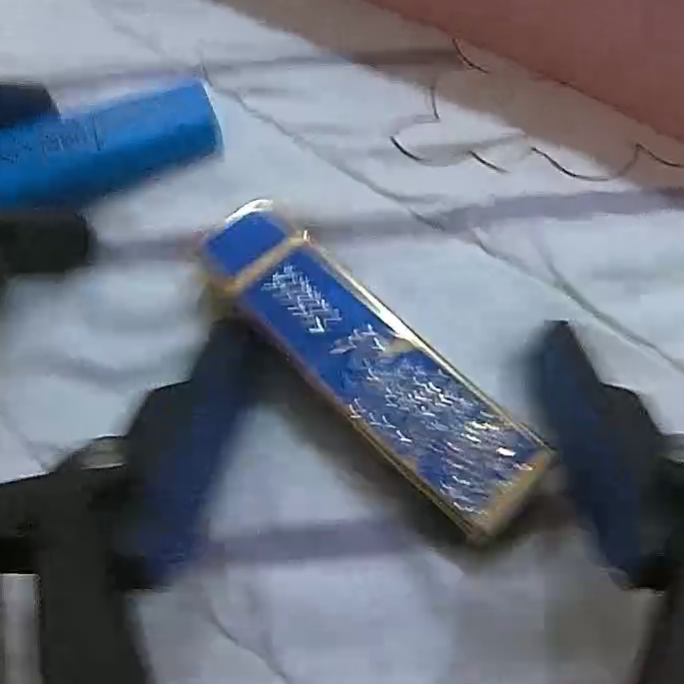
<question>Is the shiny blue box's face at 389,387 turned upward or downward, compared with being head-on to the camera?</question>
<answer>up</answer>
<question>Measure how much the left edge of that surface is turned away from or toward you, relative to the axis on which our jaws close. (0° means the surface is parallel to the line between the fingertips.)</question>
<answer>1 deg toward</answer>
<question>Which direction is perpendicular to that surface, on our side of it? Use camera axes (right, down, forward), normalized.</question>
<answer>[-0.04, -0.38, -0.92]</answer>
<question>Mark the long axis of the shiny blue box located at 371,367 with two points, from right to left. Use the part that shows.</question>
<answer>523,505 and 225,219</answer>
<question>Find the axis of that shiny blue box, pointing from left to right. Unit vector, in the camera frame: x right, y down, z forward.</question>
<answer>[0.68, 0.67, -0.31]</answer>
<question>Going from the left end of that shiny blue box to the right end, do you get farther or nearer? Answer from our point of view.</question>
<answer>nearer</answer>
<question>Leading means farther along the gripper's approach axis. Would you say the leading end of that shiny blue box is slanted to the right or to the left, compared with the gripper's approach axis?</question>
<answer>left</answer>
